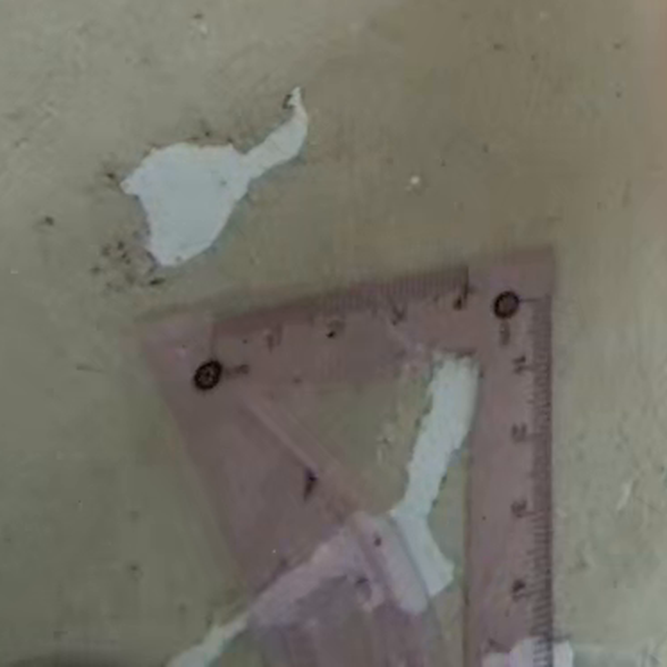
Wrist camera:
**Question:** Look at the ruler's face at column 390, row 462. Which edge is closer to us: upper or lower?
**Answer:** Lower.

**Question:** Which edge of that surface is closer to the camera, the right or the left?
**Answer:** Right.

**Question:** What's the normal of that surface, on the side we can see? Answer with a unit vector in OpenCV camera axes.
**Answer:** x=-0.22, y=-0.24, z=-0.95

